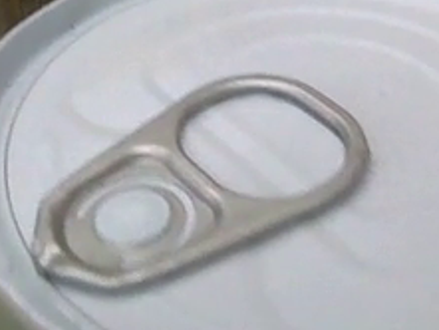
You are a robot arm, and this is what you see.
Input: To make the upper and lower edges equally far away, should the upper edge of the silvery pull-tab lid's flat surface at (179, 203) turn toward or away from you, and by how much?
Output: turn it toward me by 46 degrees
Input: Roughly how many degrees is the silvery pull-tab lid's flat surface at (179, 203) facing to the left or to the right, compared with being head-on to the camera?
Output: to the left by 3 degrees
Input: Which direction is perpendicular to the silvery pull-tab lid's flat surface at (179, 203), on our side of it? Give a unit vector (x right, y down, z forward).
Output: (-0.01, -0.75, -0.66)
